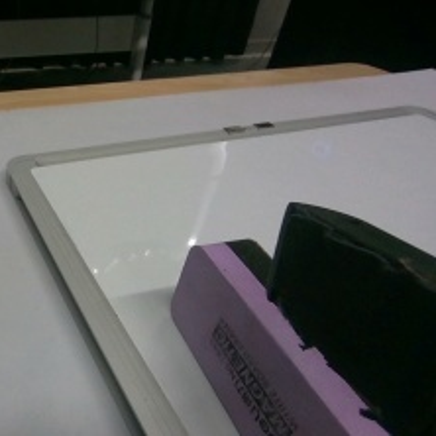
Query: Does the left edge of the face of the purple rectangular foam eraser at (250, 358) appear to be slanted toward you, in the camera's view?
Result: no
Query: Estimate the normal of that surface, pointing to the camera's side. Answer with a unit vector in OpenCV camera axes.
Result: (-0.80, 0.07, -0.59)
